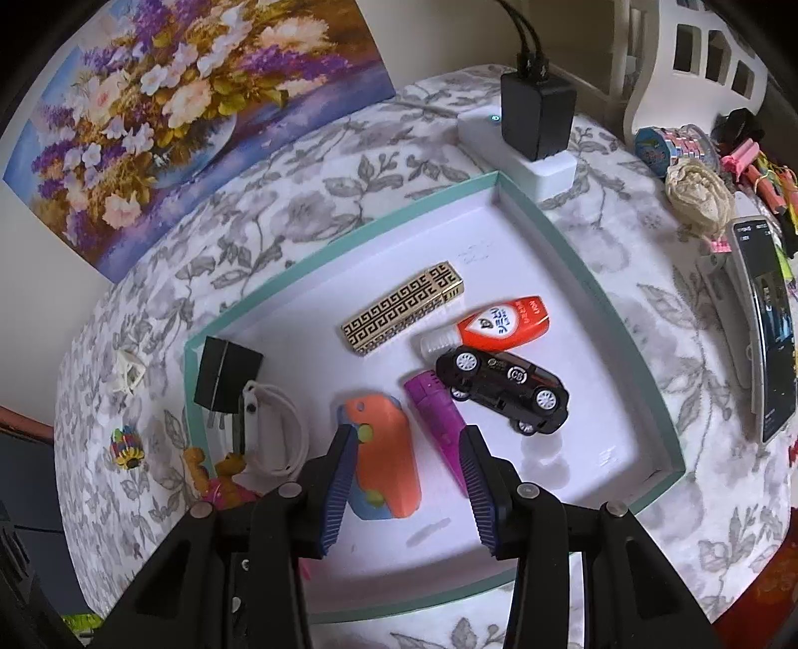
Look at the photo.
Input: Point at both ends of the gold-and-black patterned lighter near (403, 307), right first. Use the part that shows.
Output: (457, 271) and (349, 344)
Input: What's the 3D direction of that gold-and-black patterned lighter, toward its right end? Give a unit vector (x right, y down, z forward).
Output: (0.83, -0.55, -0.04)
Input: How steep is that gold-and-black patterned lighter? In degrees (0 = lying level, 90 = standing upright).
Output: 2 degrees
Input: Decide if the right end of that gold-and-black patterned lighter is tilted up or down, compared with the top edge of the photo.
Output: up
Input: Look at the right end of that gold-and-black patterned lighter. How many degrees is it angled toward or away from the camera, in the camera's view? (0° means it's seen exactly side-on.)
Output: 0 degrees
